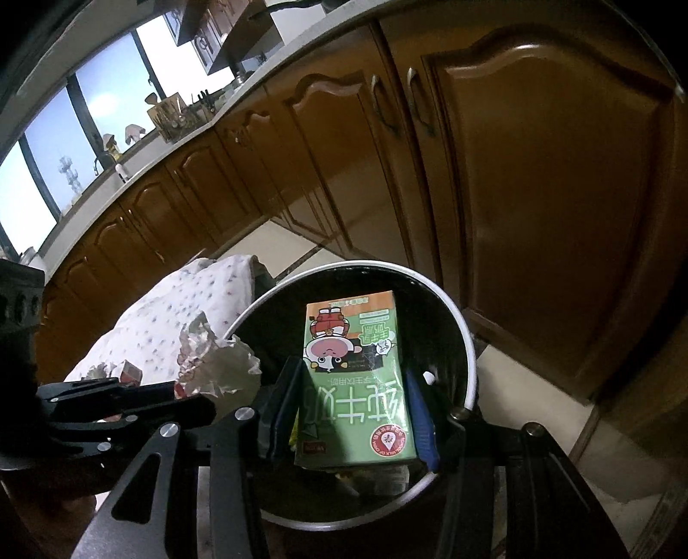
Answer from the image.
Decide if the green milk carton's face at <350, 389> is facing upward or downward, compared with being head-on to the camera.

Up

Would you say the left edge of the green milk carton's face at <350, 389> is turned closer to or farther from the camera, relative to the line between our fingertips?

Farther

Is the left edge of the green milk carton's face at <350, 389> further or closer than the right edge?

Further

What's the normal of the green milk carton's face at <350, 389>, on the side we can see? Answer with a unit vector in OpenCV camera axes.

(-0.19, -0.68, -0.70)

